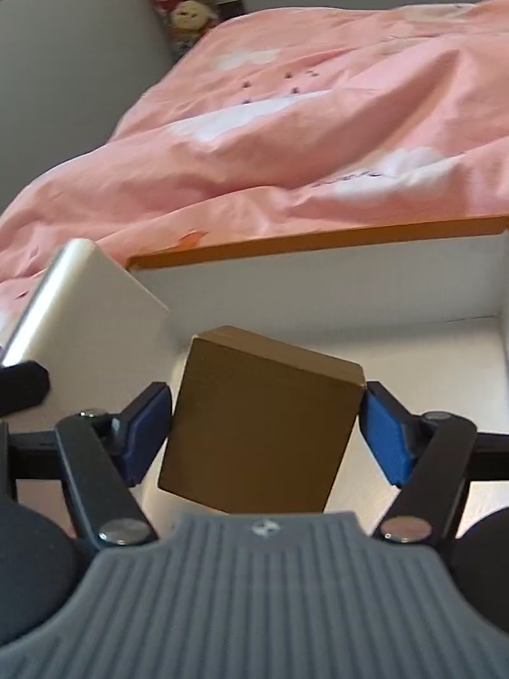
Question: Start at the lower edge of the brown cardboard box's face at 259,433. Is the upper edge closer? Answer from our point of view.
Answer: Yes.

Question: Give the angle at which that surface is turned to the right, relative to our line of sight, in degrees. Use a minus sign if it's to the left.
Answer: -8

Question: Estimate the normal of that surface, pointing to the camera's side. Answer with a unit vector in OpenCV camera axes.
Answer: [-0.14, 0.13, -0.98]

